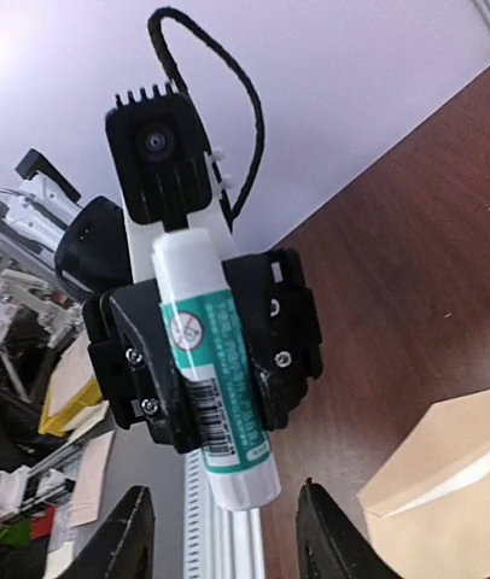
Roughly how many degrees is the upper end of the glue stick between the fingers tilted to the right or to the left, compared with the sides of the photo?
15° to the left
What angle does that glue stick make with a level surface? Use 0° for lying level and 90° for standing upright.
43°
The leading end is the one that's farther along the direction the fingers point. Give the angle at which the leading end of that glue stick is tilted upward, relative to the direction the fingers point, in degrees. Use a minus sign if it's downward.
62
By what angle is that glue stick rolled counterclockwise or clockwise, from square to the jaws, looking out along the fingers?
15° counterclockwise
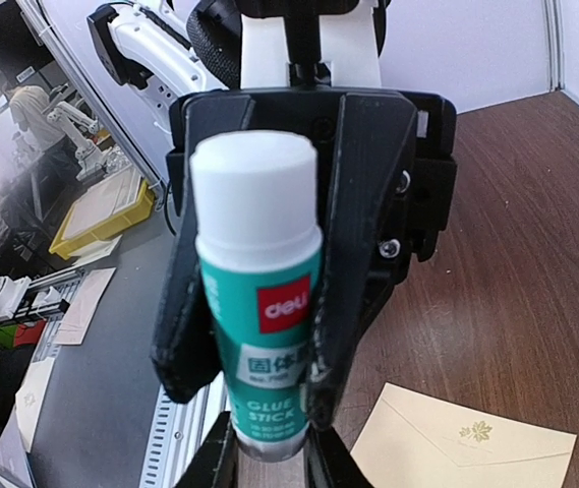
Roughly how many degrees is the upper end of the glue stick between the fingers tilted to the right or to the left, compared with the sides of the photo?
4° to the left
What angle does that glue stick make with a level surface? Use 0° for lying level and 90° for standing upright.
62°
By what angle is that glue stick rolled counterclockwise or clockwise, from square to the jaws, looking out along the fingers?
2° counterclockwise
